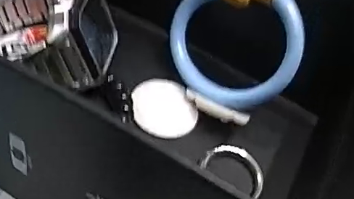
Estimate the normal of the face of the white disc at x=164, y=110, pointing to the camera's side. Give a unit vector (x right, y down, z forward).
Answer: (0.24, -0.60, -0.76)
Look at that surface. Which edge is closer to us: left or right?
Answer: left
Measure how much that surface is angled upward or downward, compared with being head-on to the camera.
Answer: 37 degrees up
